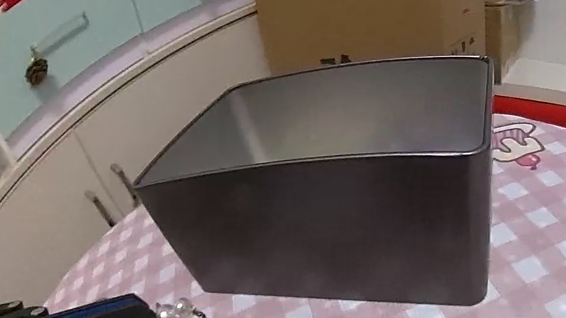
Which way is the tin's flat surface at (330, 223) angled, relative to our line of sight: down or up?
down

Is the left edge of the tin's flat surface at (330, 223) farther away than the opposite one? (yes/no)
yes

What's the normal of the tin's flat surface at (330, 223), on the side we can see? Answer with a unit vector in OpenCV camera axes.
[-0.39, 0.55, -0.74]

